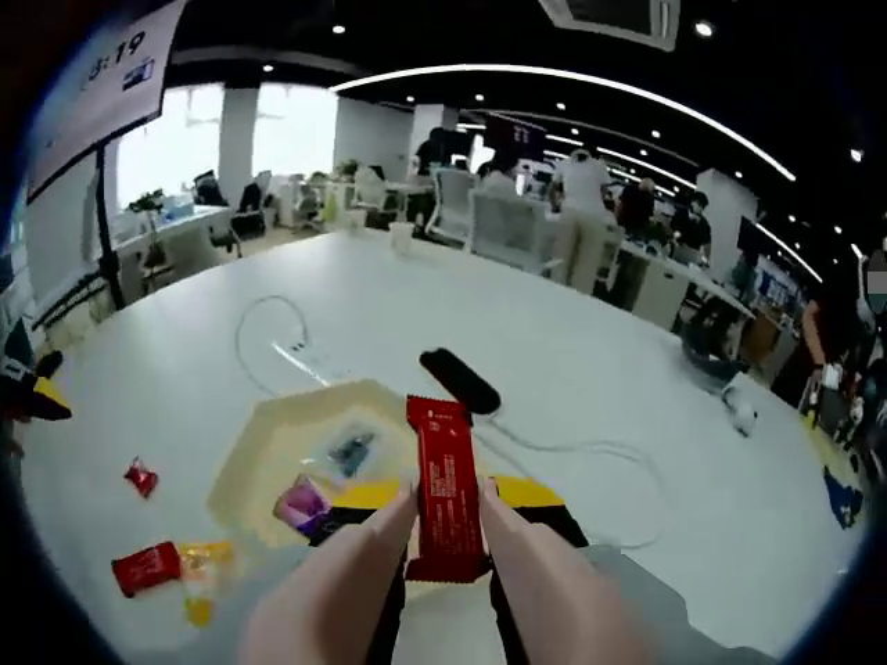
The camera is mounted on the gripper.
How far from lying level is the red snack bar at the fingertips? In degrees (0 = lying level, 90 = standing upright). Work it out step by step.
Ends: upper (440, 395); lower (454, 582)
Axis, lower to upper (right, down, forward): [-0.05, -0.61, 0.79]
Up: [0.13, -0.85, -0.52]
Result: 6 degrees

